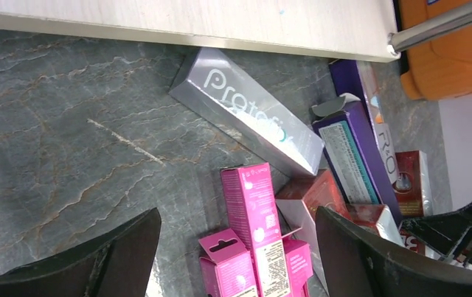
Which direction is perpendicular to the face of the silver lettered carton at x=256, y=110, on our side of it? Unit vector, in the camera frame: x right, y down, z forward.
[0.59, -0.13, -0.79]
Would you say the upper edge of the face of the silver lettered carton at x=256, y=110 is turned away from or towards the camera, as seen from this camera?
away
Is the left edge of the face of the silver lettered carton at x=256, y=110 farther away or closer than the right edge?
closer
